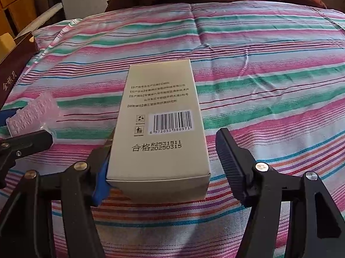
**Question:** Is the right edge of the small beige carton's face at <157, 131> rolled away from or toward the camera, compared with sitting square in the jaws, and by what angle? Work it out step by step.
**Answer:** Normal (right, down, forward): x=-0.10, y=-0.55, z=-0.83
Line between the fingertips: x=1.00, y=0.00, z=0.01
Result: 6° toward the camera.

